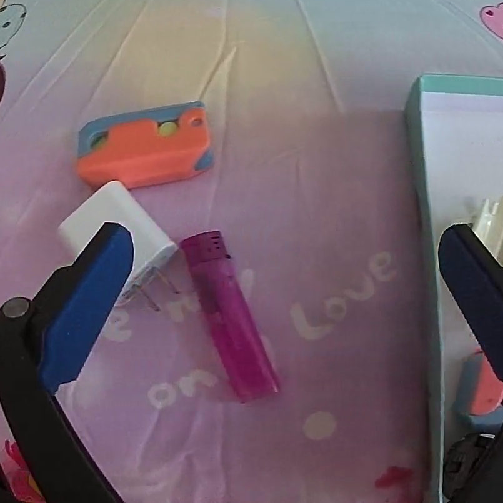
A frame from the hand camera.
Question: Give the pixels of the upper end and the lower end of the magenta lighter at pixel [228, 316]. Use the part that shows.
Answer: [198, 234] and [263, 397]

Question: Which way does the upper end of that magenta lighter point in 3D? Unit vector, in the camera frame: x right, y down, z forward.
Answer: x=-0.35, y=-0.92, z=0.18

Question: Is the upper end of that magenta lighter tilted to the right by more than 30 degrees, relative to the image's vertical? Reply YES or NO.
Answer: NO

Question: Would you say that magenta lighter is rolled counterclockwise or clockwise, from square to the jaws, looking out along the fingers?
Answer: CCW

